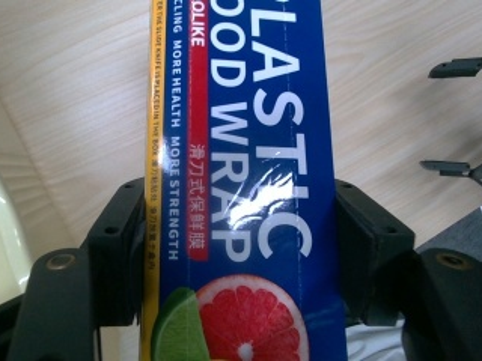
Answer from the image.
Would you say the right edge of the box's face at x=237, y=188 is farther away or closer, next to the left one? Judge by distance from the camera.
Farther away.
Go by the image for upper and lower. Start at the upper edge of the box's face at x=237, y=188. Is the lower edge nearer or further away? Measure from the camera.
Nearer.
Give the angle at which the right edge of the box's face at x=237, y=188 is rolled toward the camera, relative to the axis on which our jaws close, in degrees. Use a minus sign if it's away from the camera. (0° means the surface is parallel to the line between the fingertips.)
-5
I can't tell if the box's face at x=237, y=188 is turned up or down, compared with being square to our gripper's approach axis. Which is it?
Up.
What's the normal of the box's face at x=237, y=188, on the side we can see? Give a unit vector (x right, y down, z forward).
x=0.20, y=-0.24, z=-0.95
